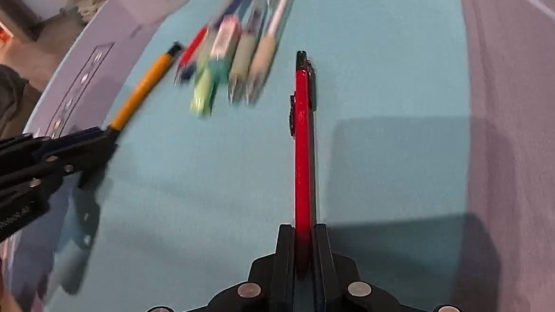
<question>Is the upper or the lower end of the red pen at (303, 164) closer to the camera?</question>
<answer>The lower end</answer>
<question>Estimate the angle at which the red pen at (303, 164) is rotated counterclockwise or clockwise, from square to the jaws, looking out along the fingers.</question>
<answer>Clockwise by 1°</answer>
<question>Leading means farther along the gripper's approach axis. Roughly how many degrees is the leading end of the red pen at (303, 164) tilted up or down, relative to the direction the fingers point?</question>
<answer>Up by 50°</answer>
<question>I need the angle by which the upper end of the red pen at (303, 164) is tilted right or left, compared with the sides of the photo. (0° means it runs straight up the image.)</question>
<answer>0°</answer>
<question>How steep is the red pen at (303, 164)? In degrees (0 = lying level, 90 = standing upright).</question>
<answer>2°</answer>
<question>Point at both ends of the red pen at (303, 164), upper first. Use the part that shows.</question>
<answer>(304, 51) and (302, 277)</answer>
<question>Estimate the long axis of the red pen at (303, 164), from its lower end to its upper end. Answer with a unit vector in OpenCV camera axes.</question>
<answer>x=0.04, y=-0.90, z=0.43</answer>
